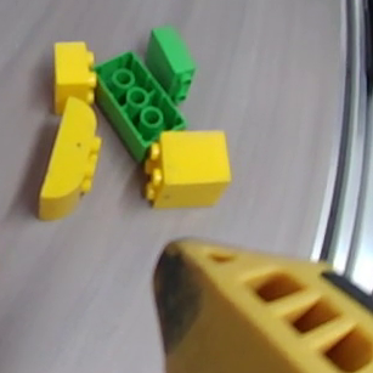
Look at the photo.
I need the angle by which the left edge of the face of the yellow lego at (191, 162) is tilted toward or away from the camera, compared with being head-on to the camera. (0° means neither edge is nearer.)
Toward by 16°

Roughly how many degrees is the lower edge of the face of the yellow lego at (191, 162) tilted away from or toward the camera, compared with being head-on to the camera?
Toward by 28°

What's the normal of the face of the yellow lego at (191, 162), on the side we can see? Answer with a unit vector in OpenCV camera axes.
x=0.25, y=-0.41, z=-0.88

